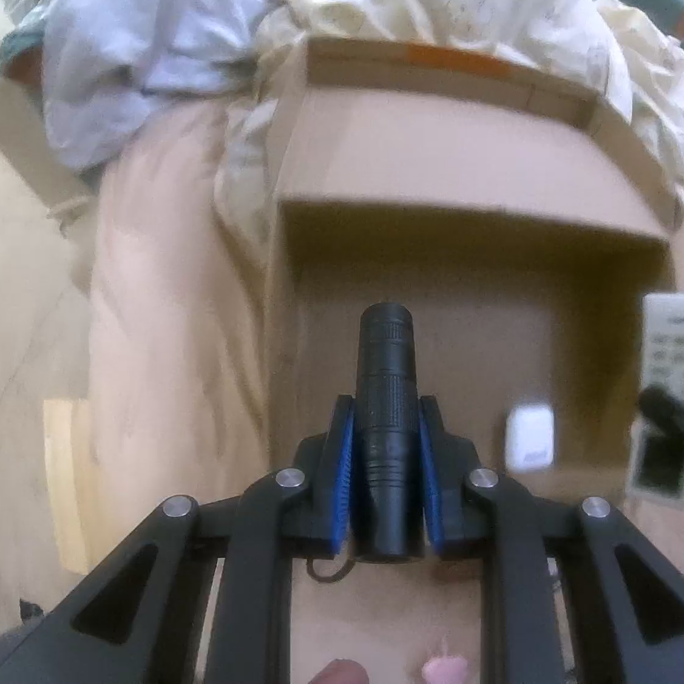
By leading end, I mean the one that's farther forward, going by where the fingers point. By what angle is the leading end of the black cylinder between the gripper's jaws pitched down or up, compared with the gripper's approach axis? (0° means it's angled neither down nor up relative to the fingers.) Up by 34°
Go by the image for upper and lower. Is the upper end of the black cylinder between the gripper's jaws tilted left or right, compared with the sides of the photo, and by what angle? Left by 1°
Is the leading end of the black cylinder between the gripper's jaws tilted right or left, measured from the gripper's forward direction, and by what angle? 0°
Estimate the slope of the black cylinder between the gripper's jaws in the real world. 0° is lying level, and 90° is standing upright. 20°
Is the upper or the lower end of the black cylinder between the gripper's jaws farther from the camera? The upper end
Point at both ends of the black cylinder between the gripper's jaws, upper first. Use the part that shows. (386,303) and (388,562)
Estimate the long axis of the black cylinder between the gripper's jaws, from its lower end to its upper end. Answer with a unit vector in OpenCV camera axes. x=0.07, y=-0.81, z=0.58
